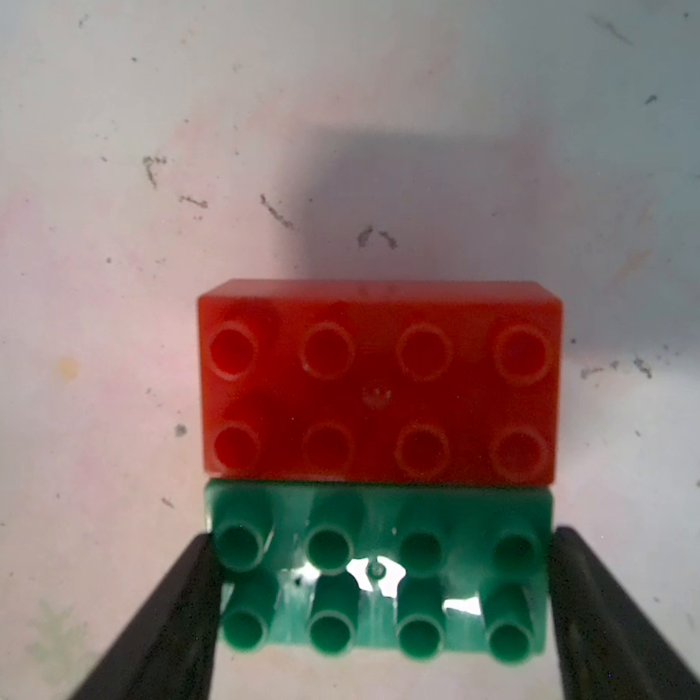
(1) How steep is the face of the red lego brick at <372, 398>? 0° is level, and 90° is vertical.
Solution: 5°
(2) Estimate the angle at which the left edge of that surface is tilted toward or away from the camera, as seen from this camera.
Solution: 2° away from the camera
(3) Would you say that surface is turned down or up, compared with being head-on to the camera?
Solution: Down
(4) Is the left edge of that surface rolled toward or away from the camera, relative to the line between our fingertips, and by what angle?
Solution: 2° away from the camera
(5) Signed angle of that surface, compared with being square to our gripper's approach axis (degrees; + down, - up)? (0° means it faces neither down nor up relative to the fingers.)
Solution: -22
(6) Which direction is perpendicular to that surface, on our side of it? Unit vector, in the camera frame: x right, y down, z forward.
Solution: x=-0.08, y=0.25, z=-0.97
